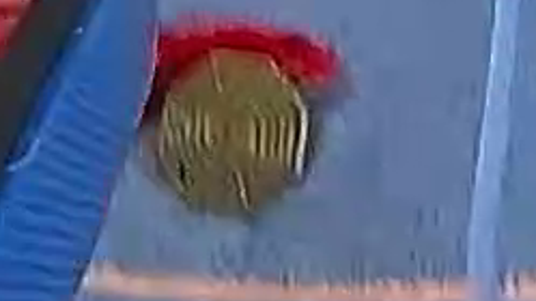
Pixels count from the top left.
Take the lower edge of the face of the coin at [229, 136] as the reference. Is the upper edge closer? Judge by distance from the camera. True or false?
false
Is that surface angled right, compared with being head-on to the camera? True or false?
false
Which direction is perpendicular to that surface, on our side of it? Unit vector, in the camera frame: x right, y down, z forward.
x=-0.36, y=-0.16, z=-0.92
